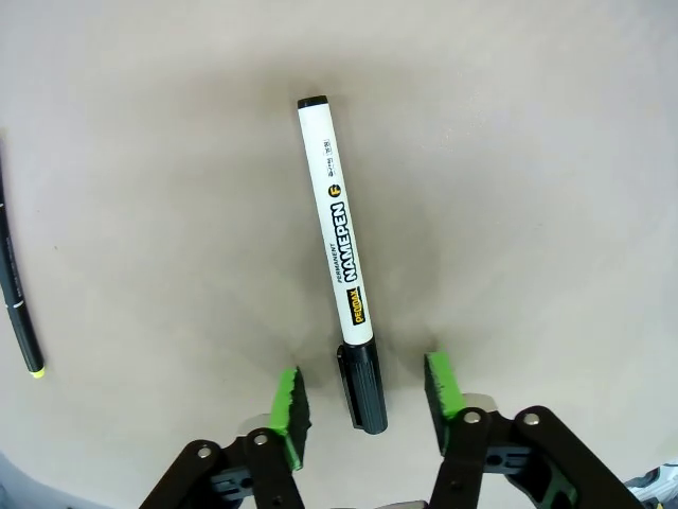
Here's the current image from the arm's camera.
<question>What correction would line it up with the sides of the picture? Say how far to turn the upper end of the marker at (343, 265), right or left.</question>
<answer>Turn it 10° right.</answer>
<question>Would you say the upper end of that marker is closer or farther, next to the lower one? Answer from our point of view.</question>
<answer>Closer.</answer>
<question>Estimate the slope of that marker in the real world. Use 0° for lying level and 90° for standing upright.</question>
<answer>5°.</answer>
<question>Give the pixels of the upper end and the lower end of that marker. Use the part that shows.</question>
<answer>(312, 97) and (372, 434)</answer>
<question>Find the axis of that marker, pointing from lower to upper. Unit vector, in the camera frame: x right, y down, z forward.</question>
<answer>[-0.17, -0.95, -0.28]</answer>
